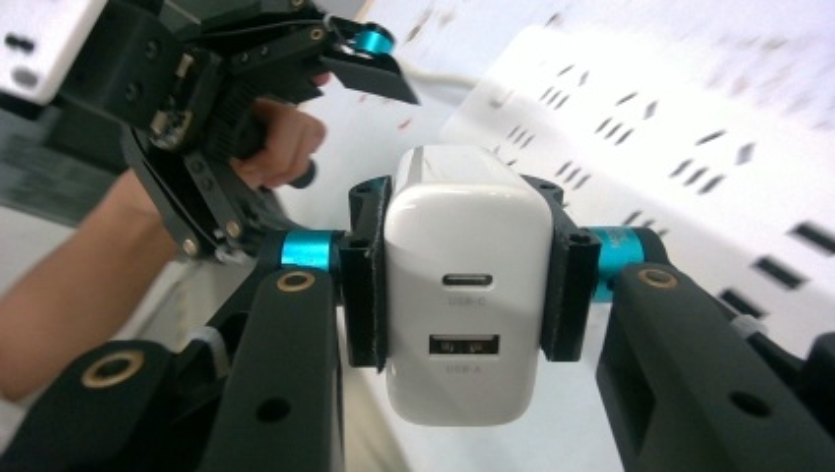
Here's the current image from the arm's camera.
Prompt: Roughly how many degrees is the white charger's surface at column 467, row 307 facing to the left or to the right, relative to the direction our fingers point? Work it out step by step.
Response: Normal (right, down, forward): x=-0.05, y=0.32, z=-0.95
Fingers: x=-0.01, y=-0.31, z=0.95
Result: 3° left.

